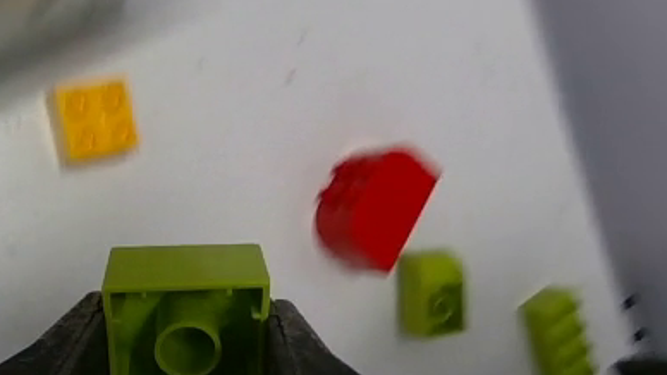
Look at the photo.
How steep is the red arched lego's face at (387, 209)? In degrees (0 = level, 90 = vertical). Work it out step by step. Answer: Normal (right, down, forward): x=0.57, y=-0.05, z=-0.82
Up: x=0.60, y=-0.02, z=-0.80
Result: 2°.
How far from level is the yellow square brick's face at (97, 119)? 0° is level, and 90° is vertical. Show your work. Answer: Normal (right, down, forward): x=0.58, y=-0.01, z=-0.82
Up: x=0.60, y=-0.02, z=-0.80
Result: 2°.
